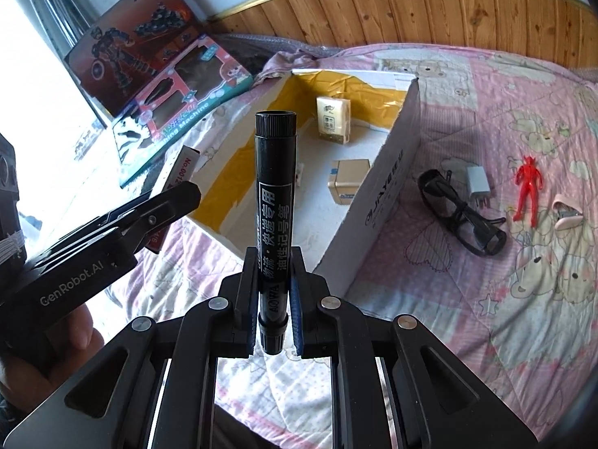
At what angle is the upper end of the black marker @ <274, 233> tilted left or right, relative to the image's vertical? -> right by 1 degree
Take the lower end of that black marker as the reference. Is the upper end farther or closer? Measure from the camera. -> closer
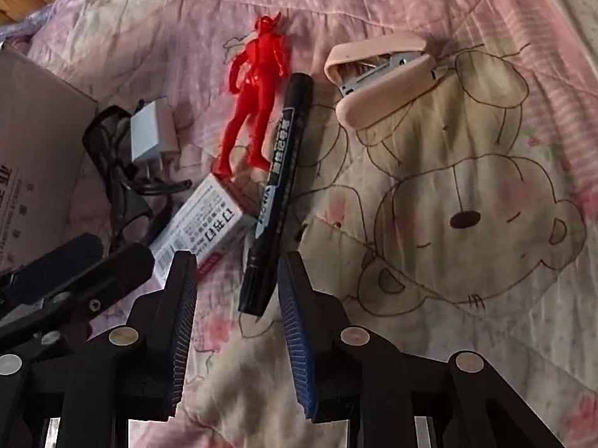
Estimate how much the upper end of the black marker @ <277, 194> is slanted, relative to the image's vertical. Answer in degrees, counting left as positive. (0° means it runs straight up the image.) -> -12
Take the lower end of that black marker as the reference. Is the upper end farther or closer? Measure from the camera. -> farther
